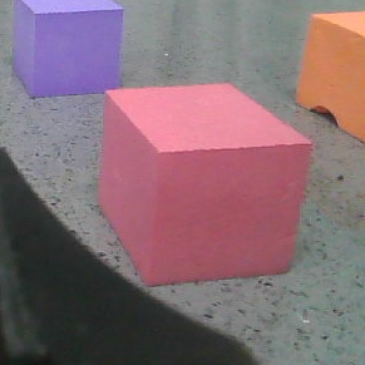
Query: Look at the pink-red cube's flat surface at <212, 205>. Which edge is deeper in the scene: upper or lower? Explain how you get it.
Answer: Normal (right, down, forward): (0.38, 0.50, -0.78)
Result: the lower edge
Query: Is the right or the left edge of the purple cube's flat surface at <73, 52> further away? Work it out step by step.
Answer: Normal (right, down, forward): (0.43, 0.51, -0.75)
Result: the right edge
